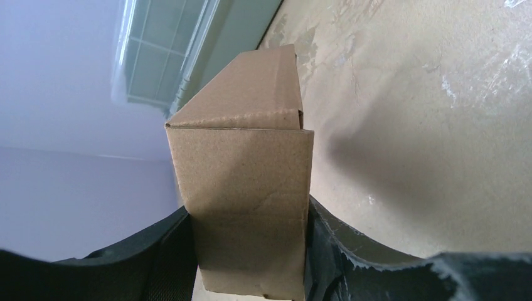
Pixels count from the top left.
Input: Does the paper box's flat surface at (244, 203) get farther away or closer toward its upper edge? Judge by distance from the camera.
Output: closer
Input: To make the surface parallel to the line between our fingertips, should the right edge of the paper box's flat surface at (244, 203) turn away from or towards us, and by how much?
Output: turn it 6 degrees away from us
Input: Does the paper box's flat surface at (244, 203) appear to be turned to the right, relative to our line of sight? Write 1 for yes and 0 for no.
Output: 0
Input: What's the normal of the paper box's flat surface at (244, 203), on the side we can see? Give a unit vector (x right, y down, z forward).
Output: x=-0.11, y=0.42, z=-0.90
